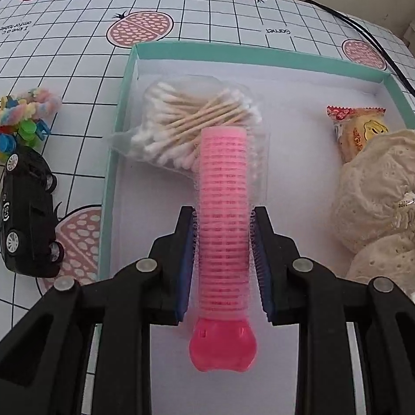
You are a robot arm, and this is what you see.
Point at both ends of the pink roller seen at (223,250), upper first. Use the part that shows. (225,126) and (220,371)
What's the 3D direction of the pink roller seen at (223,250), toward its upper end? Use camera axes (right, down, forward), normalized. (0.03, -0.99, 0.12)
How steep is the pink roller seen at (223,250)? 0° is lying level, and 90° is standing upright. 13°
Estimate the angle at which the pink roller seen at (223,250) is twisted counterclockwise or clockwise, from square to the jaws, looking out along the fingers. 1° CW
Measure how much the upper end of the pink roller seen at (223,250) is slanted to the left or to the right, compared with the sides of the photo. 1° right
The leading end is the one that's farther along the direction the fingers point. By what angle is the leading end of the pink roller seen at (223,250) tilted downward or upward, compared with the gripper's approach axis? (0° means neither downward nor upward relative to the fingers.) 55° up
